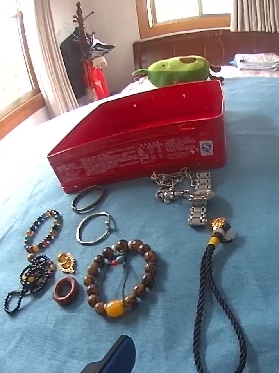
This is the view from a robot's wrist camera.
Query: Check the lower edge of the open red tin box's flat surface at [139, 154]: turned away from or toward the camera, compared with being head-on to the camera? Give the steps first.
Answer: Normal (right, down, forward): (-0.21, 0.57, -0.79)
Result: away from the camera
